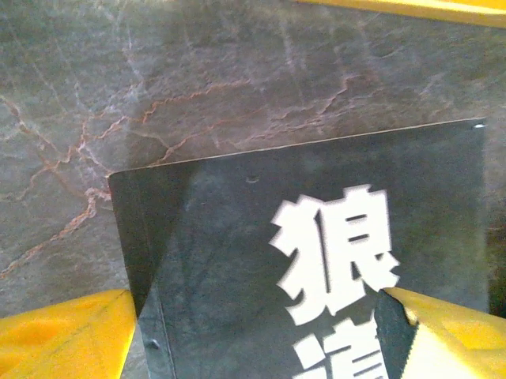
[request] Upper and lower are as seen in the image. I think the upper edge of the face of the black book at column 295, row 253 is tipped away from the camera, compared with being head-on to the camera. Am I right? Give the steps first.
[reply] Normal (right, down, forward): (0.27, 0.10, -0.96)
Result: No.
